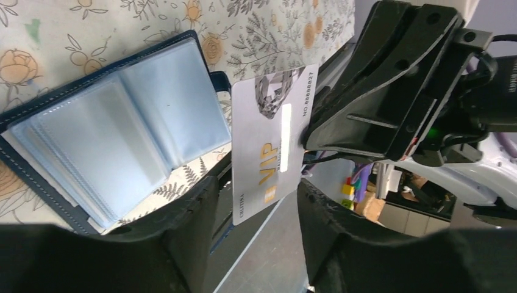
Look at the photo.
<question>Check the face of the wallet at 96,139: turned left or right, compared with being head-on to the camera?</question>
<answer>Right.</answer>
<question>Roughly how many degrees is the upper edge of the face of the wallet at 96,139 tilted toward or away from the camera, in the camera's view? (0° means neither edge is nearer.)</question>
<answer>Toward by 12°.</answer>
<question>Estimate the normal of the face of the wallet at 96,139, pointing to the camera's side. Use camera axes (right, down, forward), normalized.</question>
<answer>(0.80, 0.22, -0.56)</answer>
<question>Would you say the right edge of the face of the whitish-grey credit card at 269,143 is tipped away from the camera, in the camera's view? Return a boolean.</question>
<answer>True</answer>
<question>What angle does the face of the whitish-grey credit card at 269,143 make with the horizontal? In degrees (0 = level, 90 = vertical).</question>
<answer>19°.</answer>
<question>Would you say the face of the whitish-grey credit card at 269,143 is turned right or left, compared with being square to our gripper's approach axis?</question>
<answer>Right.</answer>
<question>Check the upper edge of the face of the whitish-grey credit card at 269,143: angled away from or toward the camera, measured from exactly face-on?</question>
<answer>Toward.</answer>
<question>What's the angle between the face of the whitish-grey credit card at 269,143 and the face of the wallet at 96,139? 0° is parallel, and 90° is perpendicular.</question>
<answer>17°.</answer>
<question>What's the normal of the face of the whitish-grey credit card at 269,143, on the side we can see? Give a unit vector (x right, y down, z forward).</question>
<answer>(0.63, 0.45, -0.63)</answer>
